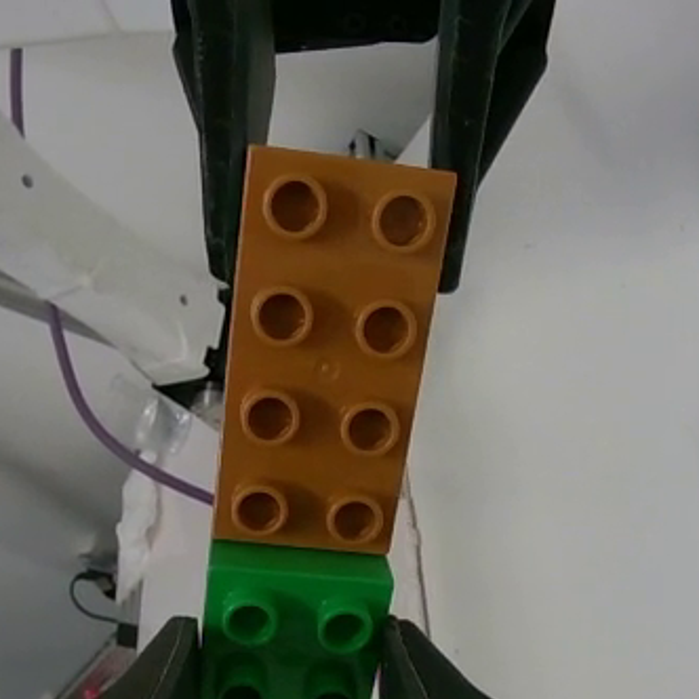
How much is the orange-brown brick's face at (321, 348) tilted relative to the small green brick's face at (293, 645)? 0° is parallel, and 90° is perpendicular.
5°.
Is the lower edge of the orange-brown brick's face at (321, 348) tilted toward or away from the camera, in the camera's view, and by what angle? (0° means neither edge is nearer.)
10° away.
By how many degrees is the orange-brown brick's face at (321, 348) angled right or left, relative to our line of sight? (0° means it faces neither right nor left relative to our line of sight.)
2° left.
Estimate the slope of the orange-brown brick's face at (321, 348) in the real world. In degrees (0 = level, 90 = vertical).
69°.
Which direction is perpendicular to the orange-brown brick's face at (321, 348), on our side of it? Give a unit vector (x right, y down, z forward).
x=0.01, y=0.17, z=-0.99
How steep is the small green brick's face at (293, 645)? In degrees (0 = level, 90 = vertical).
71°.
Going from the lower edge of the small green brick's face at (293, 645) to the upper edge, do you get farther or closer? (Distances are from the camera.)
Closer.
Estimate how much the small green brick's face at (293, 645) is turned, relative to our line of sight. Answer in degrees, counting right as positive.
1
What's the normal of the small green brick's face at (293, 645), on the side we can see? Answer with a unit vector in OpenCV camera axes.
x=0.07, y=0.11, z=-0.99
